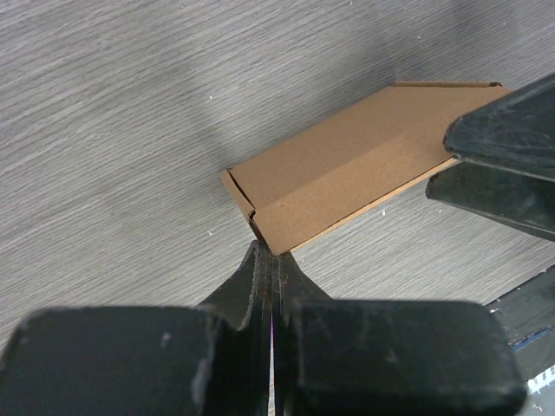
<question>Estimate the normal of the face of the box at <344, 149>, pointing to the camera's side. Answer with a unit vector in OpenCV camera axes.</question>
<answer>[-0.39, -0.82, -0.42]</answer>
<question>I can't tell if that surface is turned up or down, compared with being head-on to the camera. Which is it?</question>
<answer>up</answer>
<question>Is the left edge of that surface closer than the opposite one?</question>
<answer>no</answer>
